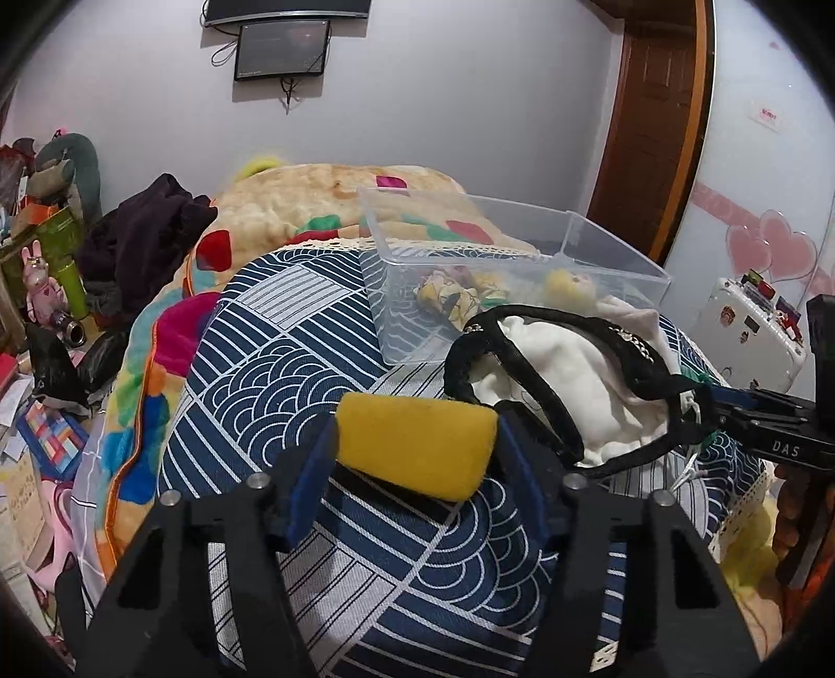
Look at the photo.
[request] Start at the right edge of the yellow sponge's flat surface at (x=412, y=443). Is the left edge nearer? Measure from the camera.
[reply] No.
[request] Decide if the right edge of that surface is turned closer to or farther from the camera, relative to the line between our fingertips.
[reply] Closer to the camera.
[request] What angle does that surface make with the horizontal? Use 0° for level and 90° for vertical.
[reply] 40°.
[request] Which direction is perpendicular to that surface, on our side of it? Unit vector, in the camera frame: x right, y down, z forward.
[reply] x=-0.25, y=-0.29, z=-0.92
